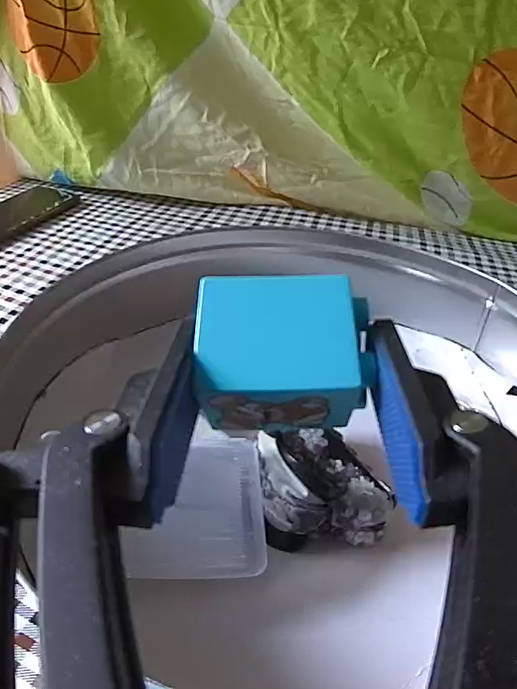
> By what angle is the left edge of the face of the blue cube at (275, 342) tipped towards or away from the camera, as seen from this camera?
2° away
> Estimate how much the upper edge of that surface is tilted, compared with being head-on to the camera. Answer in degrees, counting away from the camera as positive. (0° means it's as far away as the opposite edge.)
25
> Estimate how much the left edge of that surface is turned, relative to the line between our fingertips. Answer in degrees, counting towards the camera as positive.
-2
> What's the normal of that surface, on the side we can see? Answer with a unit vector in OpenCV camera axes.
x=-0.07, y=-0.42, z=-0.91
